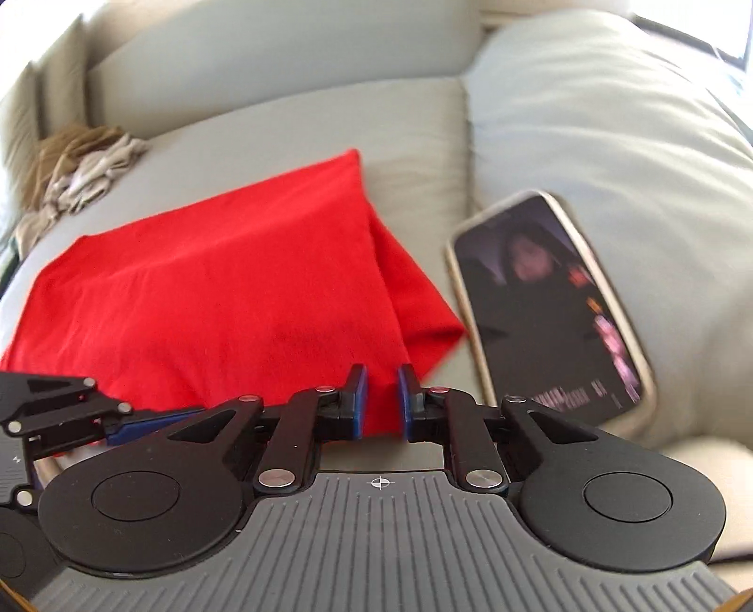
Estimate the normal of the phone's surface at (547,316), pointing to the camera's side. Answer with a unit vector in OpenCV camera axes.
x=-0.59, y=-0.44, z=-0.68

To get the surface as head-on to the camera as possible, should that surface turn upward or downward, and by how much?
Turn it downward by 25 degrees

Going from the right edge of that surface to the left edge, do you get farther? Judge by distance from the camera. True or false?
True

